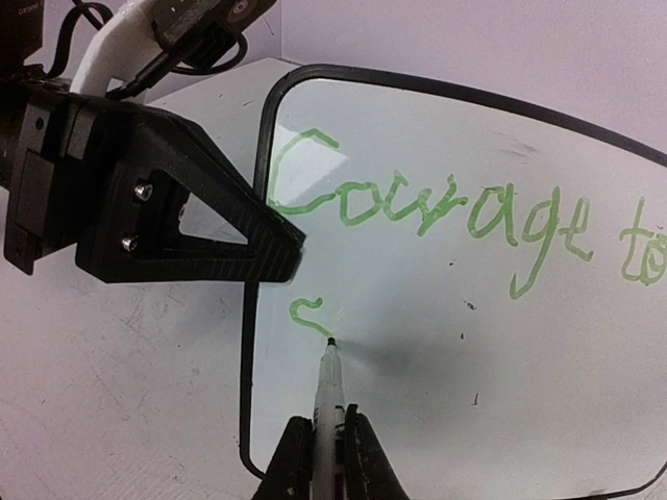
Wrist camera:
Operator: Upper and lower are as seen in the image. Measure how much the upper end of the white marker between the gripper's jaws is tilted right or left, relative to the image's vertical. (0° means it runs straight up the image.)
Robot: 2 degrees right
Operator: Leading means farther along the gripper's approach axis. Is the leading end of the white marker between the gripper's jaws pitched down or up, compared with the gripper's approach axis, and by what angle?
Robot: 15 degrees down
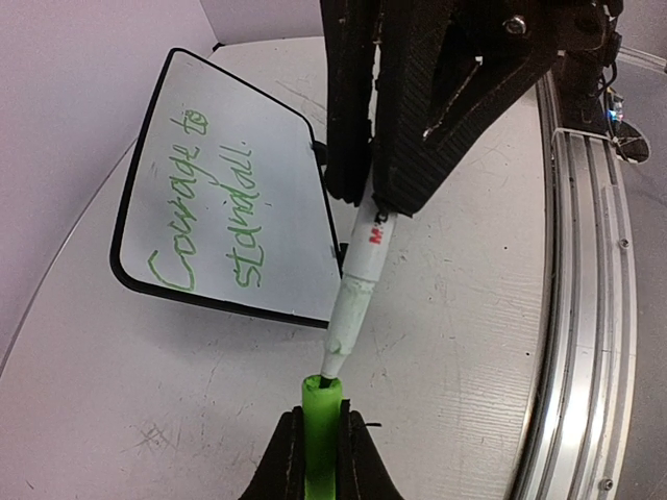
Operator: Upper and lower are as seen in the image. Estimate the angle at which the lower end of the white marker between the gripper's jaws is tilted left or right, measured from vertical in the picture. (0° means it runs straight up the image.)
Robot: 15 degrees left
